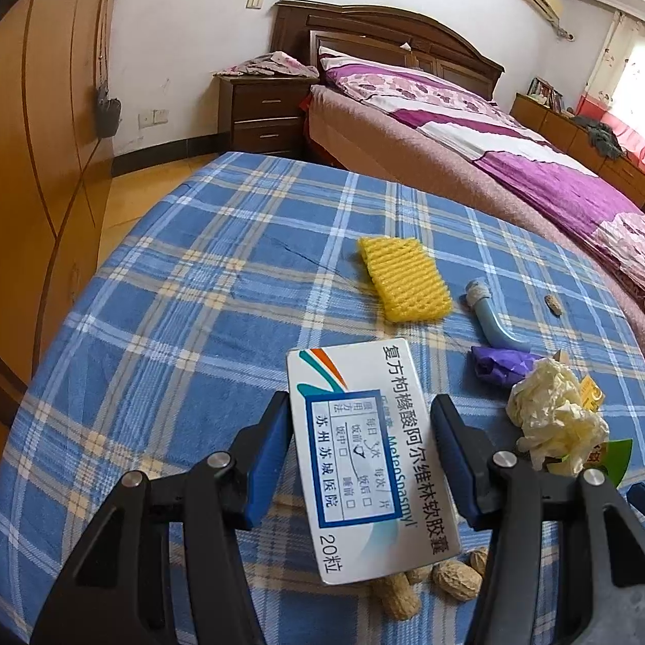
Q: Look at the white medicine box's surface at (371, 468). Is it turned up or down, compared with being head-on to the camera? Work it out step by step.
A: Normal (right, down, forward): [0.00, -0.58, -0.82]
Result: up
